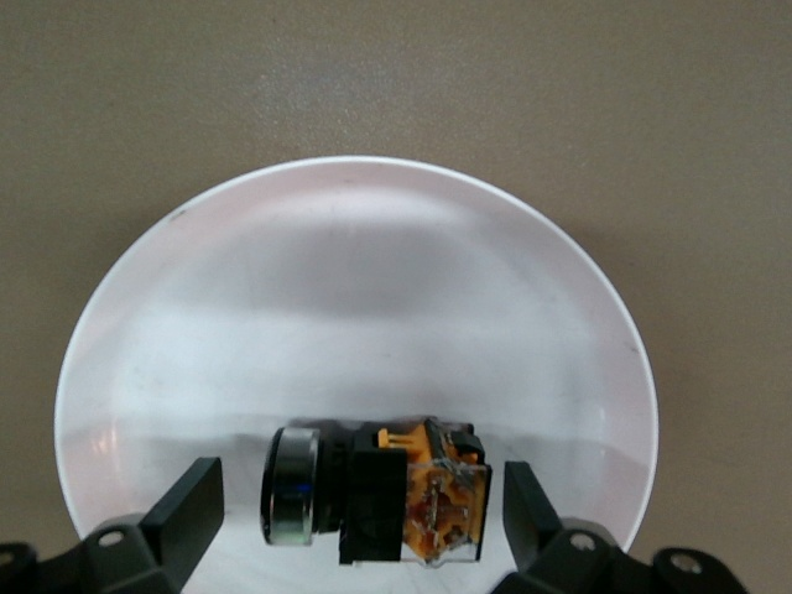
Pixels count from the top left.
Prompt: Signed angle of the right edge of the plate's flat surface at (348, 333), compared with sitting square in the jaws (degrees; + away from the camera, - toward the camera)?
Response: 0

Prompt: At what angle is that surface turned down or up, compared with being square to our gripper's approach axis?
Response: Down by 7 degrees.

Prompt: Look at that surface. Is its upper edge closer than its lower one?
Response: Yes.

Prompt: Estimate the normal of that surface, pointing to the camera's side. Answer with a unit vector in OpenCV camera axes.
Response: (0.01, 0.23, -0.97)

